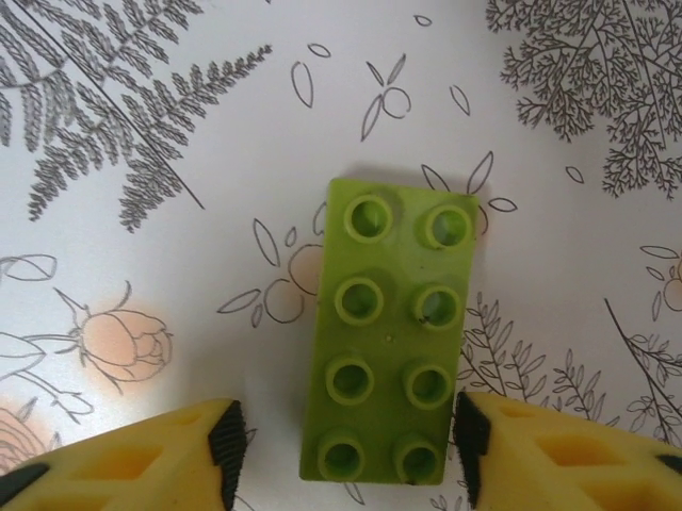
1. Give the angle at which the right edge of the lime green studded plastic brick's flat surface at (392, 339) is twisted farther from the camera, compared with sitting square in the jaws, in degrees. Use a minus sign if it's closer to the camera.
6
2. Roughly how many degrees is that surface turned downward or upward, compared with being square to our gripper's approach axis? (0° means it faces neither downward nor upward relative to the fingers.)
21 degrees up
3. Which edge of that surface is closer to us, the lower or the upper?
Upper
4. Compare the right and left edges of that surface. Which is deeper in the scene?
Right
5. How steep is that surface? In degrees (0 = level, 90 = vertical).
1 degree
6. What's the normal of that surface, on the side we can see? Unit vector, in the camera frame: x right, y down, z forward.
x=0.10, y=0.07, z=-0.99
